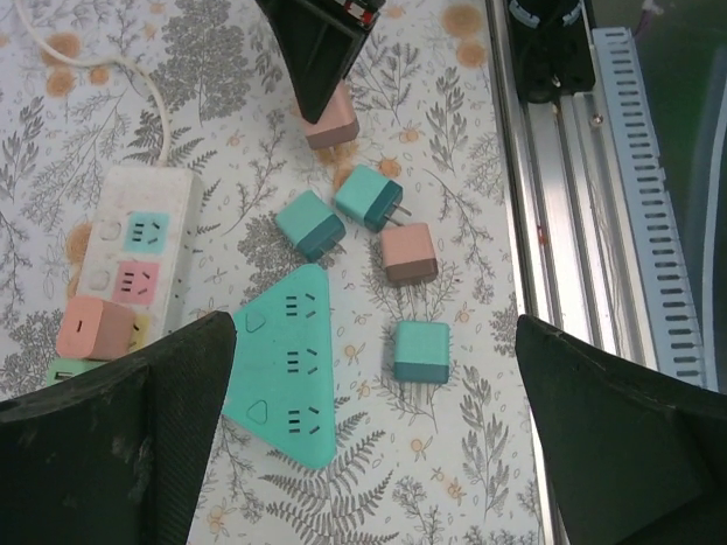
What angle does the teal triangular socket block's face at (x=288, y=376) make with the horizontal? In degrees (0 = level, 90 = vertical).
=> 12°.
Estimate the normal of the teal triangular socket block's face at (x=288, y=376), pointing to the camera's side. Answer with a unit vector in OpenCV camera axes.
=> [0.15, -0.25, -0.96]
